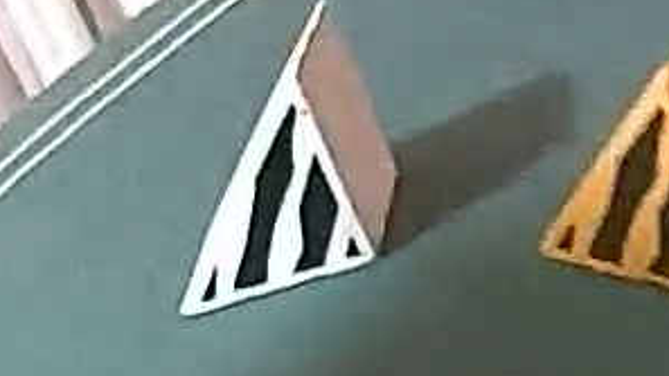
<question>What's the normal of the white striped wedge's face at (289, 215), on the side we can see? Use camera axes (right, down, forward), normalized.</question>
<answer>x=-0.18, y=0.55, z=-0.82</answer>
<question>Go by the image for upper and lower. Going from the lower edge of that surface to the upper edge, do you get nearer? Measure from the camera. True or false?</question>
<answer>true</answer>
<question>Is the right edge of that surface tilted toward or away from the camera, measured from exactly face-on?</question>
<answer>toward</answer>
